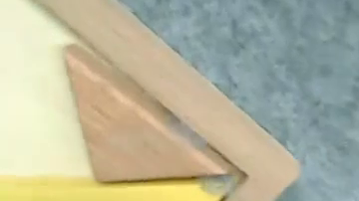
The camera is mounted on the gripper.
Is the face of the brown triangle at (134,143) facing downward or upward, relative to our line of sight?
down
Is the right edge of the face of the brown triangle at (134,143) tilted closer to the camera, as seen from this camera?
yes
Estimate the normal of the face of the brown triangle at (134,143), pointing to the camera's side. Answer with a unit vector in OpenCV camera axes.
[-0.33, 0.26, -0.91]
